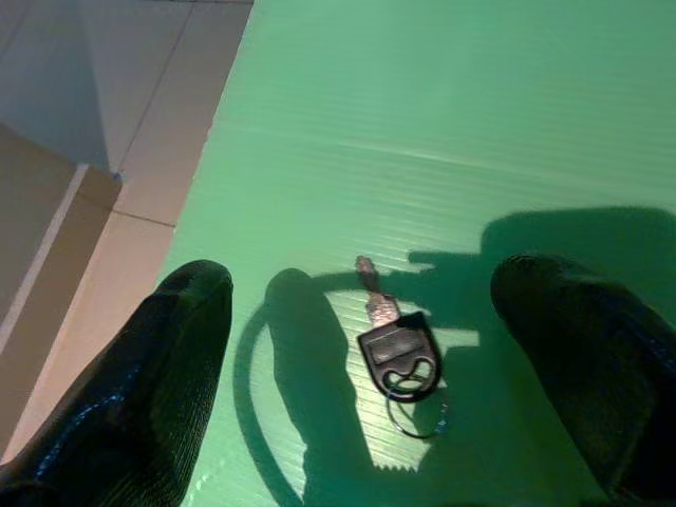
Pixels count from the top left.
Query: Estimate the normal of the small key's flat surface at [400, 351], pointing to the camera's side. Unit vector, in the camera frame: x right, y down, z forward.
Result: [-0.21, -0.30, -0.93]
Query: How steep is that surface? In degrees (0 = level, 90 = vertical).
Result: 2°
